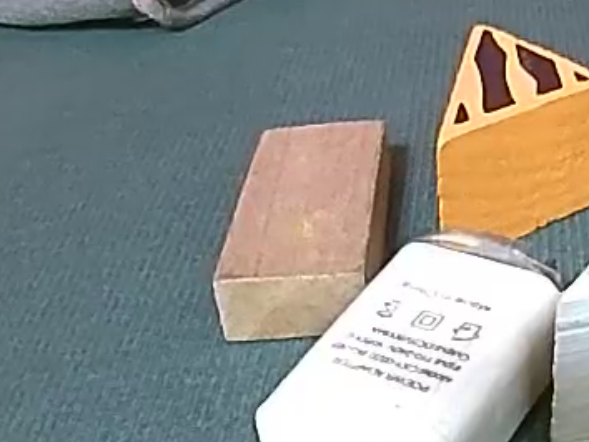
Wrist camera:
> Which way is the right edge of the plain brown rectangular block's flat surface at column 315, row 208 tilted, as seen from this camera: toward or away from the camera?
Toward the camera
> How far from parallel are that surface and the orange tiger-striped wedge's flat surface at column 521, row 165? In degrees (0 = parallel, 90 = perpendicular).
89 degrees
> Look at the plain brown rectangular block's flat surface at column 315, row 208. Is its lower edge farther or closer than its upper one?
Closer
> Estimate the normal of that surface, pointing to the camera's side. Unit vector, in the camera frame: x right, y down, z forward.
x=-0.16, y=-0.84, z=-0.52
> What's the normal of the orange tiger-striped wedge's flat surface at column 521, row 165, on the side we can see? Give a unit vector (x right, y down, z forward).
x=0.52, y=0.39, z=-0.76
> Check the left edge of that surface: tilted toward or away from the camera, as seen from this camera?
Toward the camera
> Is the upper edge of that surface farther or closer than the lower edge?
Closer
